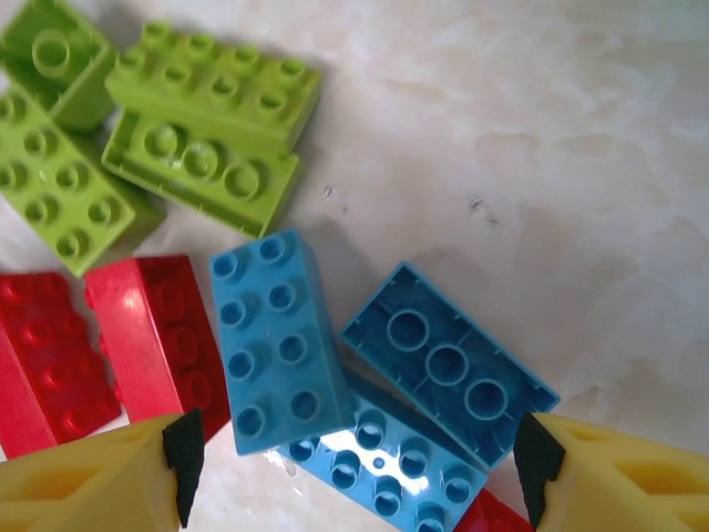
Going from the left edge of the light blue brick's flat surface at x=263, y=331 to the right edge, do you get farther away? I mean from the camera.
Nope
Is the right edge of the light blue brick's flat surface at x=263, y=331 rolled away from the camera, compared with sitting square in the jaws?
Nope
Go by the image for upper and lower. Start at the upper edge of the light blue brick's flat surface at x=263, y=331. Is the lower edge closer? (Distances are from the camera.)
Yep
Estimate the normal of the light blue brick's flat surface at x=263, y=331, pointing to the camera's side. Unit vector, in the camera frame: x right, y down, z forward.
(-0.17, -0.36, -0.92)
